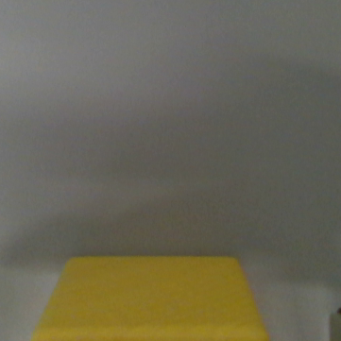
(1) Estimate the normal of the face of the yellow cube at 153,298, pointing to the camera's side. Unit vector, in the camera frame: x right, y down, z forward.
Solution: x=0.01, y=-0.99, z=-0.16
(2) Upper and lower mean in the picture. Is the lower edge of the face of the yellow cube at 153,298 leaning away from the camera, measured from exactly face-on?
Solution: no
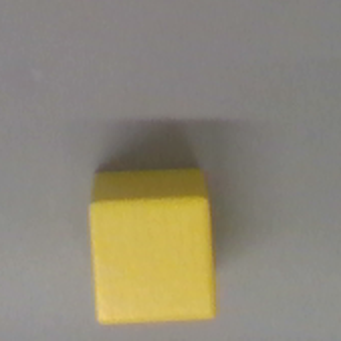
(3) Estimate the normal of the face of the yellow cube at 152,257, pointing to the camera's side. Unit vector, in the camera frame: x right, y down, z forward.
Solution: x=0.04, y=0.22, z=-0.98
